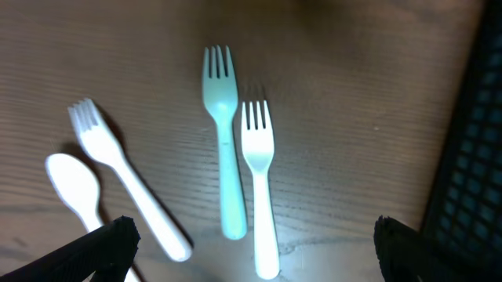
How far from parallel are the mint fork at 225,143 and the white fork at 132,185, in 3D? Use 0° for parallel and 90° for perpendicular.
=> 25°
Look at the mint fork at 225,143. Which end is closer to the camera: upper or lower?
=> upper
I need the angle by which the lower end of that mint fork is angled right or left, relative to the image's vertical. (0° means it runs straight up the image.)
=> right by 6°
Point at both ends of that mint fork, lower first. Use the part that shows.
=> 236,239 and 214,46
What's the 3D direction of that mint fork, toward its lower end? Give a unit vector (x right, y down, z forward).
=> [0.08, 0.96, 0.27]
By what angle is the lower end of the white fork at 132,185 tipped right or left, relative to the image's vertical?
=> right by 36°
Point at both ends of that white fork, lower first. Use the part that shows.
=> 187,259 and 73,104
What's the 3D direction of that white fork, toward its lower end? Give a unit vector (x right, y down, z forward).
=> [0.49, 0.84, 0.21]
